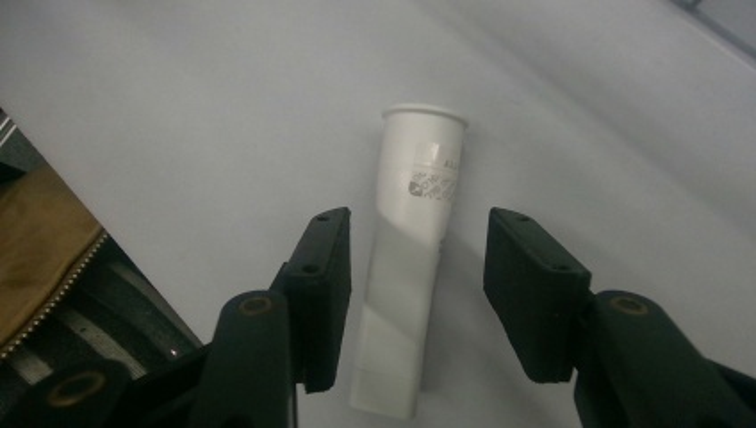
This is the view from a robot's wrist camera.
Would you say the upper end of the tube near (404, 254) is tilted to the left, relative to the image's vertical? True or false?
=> false
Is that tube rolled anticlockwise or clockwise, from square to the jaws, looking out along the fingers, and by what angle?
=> 9° clockwise
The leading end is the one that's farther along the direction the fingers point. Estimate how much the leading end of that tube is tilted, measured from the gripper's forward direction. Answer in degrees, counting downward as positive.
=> -74
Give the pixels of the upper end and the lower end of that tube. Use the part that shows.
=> (429, 105) and (378, 414)
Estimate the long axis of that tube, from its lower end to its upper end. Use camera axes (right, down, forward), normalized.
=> (0.16, -0.99, -0.04)
